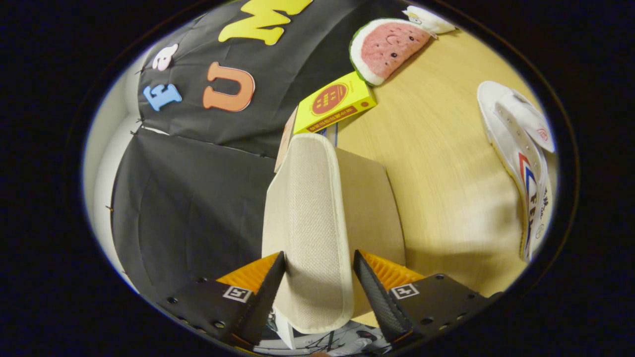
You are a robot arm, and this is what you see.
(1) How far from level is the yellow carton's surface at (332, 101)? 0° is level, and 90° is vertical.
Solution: 20 degrees
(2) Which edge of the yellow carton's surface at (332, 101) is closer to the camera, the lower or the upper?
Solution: lower
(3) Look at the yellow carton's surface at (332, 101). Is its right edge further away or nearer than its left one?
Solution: nearer
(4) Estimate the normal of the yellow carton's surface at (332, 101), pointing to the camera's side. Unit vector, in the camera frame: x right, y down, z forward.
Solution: (-0.68, -0.22, -0.70)
